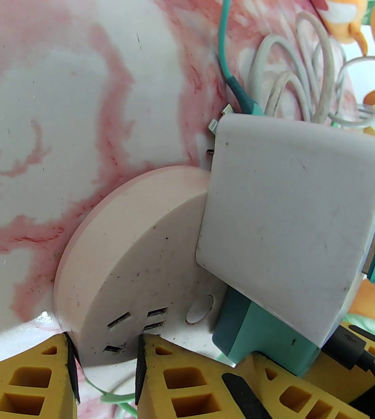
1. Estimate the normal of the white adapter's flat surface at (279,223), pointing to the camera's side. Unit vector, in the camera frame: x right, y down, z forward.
x=-0.70, y=0.10, z=-0.71
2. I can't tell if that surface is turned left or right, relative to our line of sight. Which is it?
left
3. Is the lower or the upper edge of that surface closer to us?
upper
